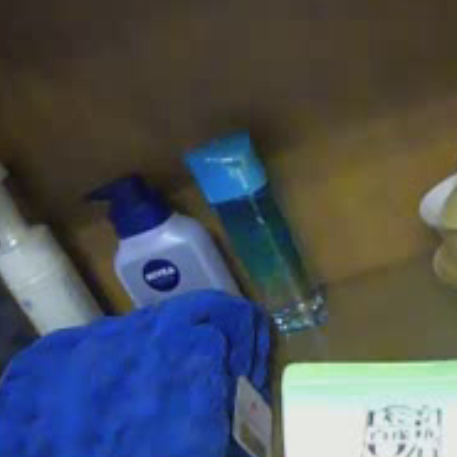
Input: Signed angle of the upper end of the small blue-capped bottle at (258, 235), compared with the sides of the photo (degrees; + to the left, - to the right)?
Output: 25
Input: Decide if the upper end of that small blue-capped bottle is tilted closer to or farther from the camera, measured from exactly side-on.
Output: Closer to the camera
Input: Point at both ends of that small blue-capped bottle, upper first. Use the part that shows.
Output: (214, 139) and (304, 330)
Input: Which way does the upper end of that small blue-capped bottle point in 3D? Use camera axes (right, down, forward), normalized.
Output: [-0.37, -0.85, -0.37]
